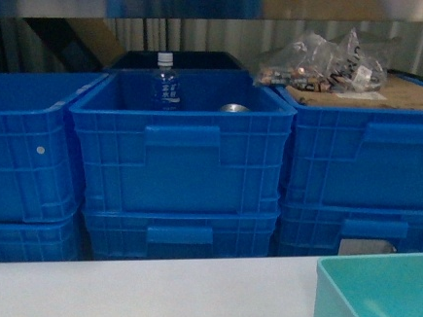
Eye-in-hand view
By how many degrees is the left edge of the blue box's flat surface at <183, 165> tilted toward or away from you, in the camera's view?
0 deg.

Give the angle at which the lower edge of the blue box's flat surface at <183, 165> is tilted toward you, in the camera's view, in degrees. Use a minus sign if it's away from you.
-21

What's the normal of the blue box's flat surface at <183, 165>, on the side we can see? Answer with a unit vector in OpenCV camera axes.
[0.07, 0.35, -0.93]

